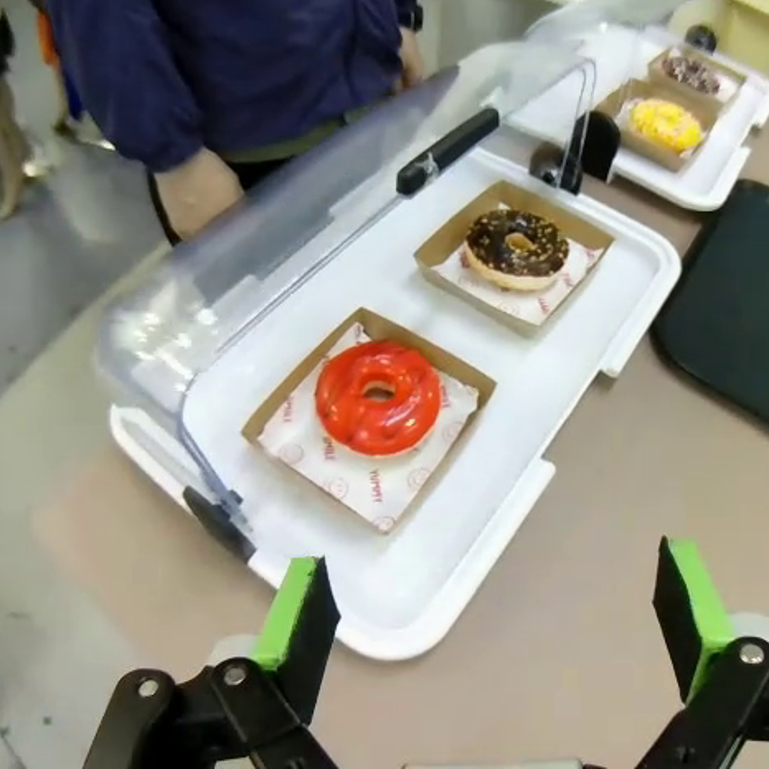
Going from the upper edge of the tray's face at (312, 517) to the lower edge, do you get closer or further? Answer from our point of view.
closer
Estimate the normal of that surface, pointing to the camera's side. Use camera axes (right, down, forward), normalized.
x=-0.04, y=-0.53, z=-0.85
